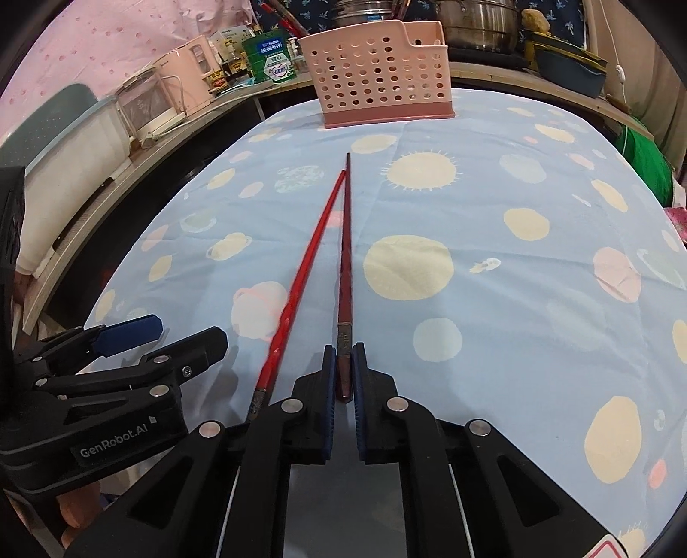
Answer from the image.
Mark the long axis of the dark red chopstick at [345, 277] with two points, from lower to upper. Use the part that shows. [343, 402] and [348, 152]
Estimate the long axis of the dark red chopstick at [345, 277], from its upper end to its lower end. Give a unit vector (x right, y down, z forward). x=-0.02, y=0.77, z=-0.64
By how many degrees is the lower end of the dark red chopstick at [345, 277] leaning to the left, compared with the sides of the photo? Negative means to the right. 1
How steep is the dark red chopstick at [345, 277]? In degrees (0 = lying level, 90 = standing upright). 2 deg
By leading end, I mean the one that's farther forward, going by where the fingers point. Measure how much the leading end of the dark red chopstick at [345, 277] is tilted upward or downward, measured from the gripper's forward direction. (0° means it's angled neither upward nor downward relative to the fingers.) 37 deg up
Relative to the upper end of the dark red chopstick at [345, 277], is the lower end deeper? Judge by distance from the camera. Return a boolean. false
